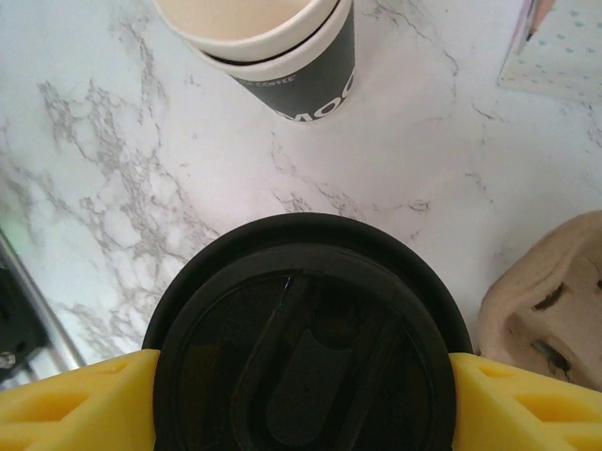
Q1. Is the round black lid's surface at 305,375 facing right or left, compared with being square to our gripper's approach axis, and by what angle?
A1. left by 4°

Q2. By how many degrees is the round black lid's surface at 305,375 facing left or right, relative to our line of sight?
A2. left by 4°

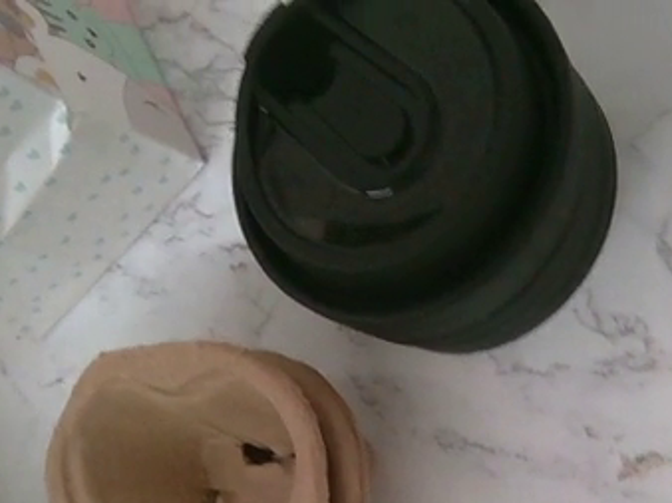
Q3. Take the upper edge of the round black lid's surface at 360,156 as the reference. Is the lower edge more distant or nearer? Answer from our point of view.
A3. nearer

